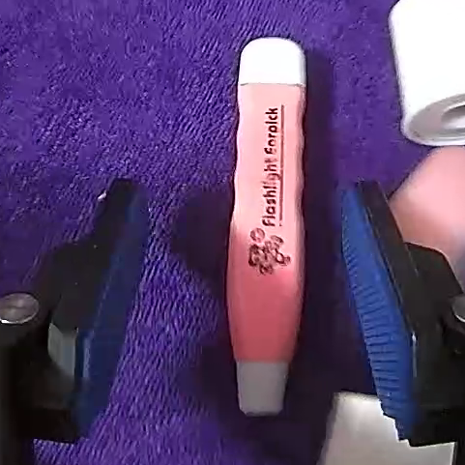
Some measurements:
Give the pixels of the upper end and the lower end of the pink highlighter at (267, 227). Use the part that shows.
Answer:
(275, 38) and (257, 415)
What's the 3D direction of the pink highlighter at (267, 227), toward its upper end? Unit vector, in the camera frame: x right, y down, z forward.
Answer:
(0.07, -0.97, 0.23)
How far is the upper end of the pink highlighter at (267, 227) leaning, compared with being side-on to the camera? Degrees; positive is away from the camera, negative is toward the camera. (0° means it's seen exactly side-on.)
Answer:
16
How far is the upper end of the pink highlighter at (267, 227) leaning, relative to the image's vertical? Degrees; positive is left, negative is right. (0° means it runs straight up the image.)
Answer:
-3
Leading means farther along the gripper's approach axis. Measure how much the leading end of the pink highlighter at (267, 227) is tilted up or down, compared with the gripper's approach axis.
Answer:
43° up
